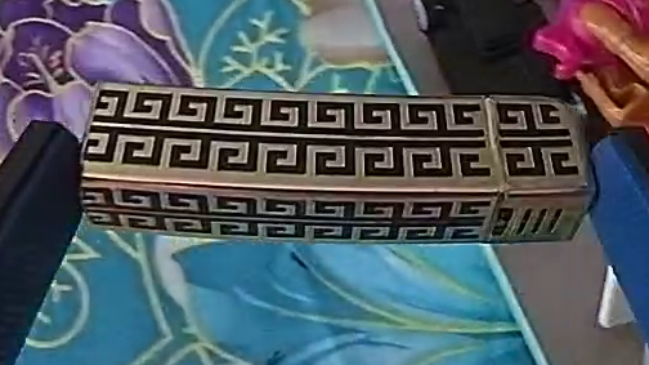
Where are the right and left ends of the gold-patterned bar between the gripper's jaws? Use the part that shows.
<591, 165> and <83, 155>
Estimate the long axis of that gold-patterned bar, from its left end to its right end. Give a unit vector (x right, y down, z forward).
(1.00, 0.02, 0.02)
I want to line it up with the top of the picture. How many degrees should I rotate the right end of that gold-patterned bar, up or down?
Turn it 1 deg up
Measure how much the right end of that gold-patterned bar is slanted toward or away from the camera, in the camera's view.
2 deg away
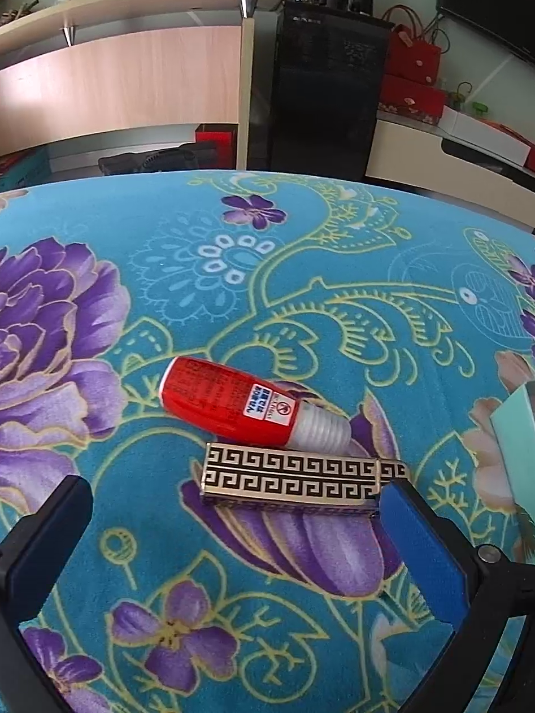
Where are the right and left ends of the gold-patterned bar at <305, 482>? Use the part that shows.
<408, 487> and <202, 471>
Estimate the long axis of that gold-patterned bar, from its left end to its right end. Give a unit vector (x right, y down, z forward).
(0.99, 0.12, 0.05)
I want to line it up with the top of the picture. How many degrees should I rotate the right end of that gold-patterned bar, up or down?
Turn it 5 deg up
